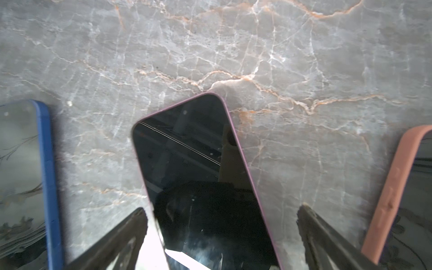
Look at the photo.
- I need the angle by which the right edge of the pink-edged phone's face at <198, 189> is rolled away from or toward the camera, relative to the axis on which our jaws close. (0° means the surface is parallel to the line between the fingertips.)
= Toward the camera by 7 degrees.
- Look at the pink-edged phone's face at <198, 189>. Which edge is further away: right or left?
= The left edge.
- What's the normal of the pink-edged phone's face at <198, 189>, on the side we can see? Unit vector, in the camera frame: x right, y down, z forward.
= [-0.15, -0.01, -0.99]
